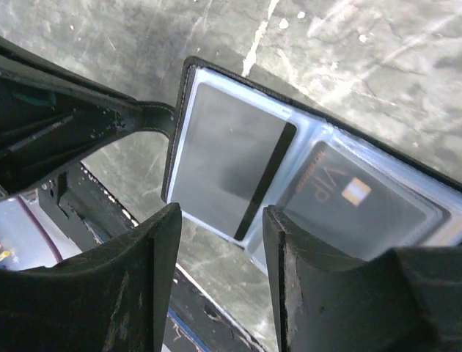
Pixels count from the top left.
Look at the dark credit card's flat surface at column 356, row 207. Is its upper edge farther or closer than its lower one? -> closer
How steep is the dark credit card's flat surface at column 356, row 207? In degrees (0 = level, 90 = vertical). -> 3 degrees
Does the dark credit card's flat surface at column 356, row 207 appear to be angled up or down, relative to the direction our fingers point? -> up
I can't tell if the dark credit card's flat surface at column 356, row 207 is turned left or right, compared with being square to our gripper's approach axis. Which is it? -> left
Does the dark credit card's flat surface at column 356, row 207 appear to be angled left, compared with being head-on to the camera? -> yep
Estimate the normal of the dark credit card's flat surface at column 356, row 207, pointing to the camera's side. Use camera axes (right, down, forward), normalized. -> x=-0.51, y=0.32, z=-0.80
